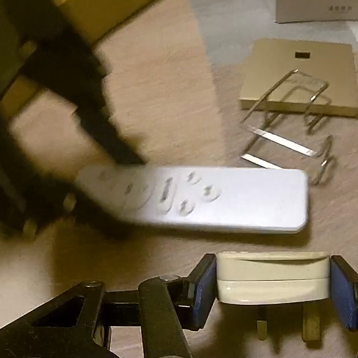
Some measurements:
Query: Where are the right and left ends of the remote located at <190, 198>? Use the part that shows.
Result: <308, 207> and <74, 186>
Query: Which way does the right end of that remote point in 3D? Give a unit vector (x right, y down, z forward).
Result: (0.92, 0.07, -0.39)
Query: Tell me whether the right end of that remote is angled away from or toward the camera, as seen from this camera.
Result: toward
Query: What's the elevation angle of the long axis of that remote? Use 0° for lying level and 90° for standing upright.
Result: 5°
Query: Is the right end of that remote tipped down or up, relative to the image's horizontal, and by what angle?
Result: 5° down
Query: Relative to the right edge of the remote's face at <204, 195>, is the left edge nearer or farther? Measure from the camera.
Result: farther
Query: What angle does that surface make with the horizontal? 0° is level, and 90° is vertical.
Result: 6°
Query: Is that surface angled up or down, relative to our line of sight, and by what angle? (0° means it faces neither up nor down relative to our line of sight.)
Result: 30° up
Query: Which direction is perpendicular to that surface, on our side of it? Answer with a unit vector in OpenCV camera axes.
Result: (-0.30, -0.52, -0.80)
